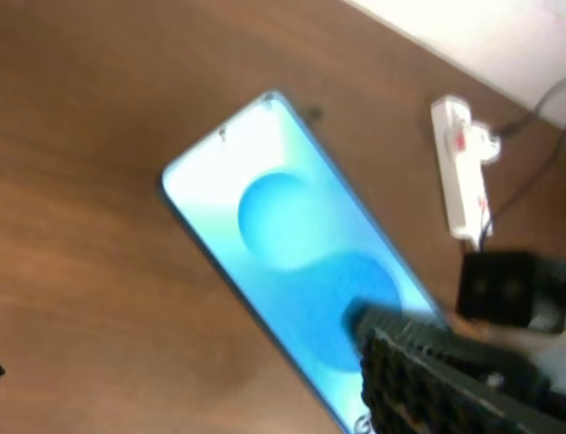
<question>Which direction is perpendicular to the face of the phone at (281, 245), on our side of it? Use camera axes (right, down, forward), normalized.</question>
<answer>x=0.42, y=-0.11, z=-0.90</answer>
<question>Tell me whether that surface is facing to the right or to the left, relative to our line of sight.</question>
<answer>Right</answer>
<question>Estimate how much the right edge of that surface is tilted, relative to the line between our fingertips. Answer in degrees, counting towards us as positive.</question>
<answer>-10</answer>
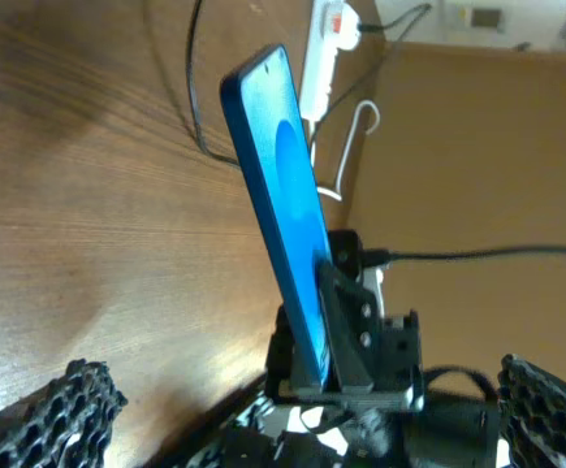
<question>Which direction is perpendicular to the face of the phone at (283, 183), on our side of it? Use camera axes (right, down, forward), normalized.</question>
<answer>x=0.95, y=-0.07, z=-0.32</answer>
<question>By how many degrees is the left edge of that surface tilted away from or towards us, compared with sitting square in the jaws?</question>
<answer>Towards by 74 degrees</answer>
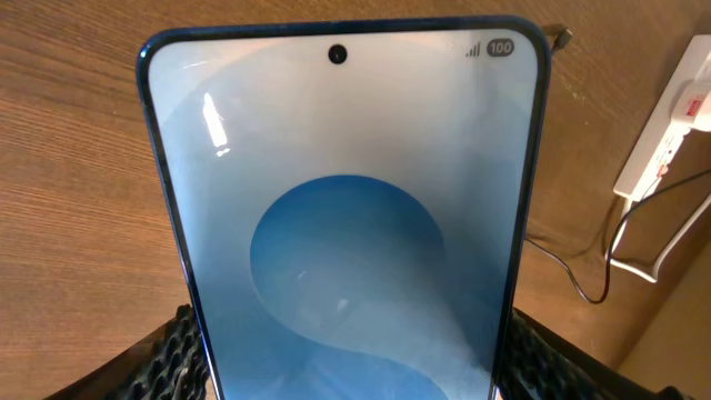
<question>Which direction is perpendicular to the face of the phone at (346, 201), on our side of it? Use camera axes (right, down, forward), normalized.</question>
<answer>x=-0.03, y=0.36, z=-0.93</answer>
